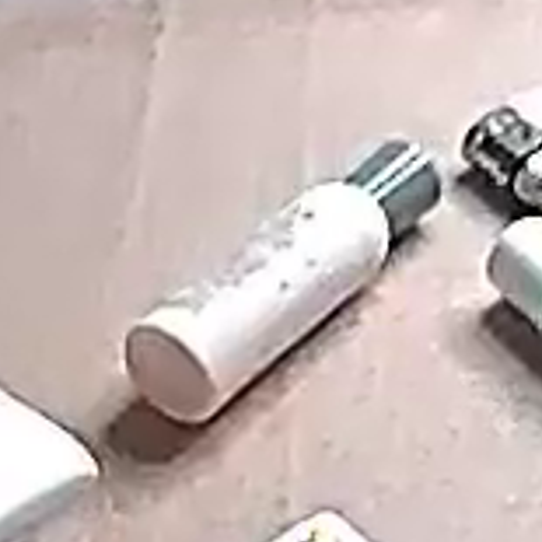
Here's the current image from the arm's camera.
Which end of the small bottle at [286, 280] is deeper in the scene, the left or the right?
The right end

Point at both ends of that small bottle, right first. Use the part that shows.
[429, 159] and [143, 403]

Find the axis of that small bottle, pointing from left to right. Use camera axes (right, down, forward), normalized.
[0.61, -0.51, 0.60]

